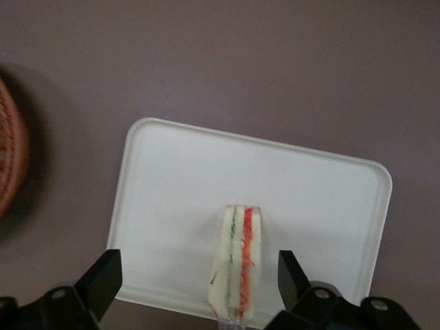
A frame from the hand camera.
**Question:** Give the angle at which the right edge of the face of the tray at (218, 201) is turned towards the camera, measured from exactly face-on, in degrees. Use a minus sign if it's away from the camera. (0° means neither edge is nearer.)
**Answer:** 2

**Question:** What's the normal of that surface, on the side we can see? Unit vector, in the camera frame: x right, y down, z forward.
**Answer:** (-0.03, 0.00, -1.00)

